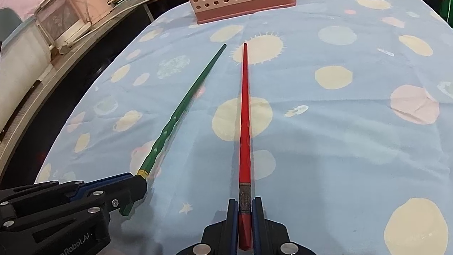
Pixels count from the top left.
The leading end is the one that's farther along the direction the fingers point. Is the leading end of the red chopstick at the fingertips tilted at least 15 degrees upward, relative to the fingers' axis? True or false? True
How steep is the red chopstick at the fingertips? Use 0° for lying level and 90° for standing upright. 5 degrees
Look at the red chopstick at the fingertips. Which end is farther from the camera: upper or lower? The upper end
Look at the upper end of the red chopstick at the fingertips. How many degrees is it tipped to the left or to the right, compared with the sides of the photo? 0 degrees
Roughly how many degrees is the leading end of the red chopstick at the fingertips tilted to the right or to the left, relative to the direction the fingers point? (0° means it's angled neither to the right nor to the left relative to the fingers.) 0 degrees
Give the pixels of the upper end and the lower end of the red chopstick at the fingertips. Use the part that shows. (245,43) and (245,250)
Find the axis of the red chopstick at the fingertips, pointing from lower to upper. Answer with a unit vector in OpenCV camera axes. (0.05, -0.70, 0.71)
